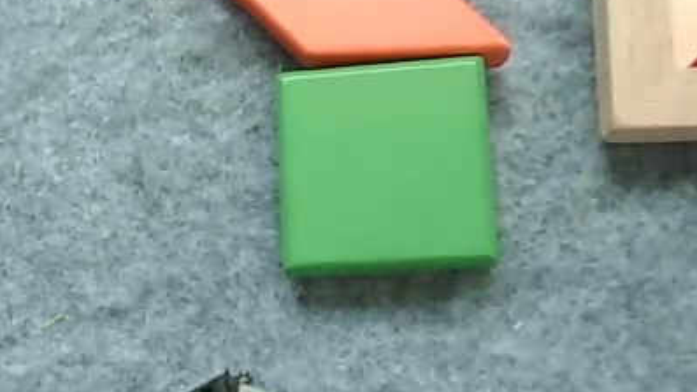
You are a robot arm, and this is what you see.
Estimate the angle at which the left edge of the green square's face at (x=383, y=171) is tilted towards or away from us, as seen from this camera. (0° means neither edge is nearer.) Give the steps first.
Normal (right, down, forward): x=-0.08, y=-0.22, z=-0.97
Result: 2° away from us
